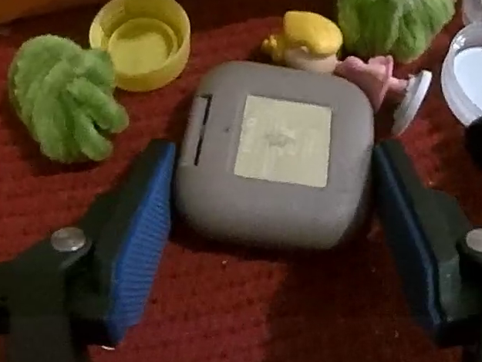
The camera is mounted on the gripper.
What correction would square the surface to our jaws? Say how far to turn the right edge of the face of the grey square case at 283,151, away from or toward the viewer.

Turn it 3 degrees toward the viewer.

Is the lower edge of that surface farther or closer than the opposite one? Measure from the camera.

Closer.

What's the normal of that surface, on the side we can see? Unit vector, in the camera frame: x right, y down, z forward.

(0.01, -0.35, -0.94)

